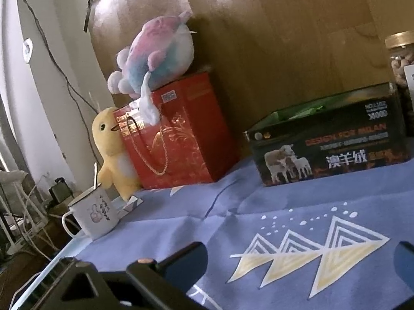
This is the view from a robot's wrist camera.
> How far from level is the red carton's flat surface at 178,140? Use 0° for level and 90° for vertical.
87°
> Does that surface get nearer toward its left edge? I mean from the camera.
No
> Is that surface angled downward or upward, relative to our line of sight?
Downward
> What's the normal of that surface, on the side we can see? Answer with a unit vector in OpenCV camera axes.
[-0.53, 0.38, -0.76]
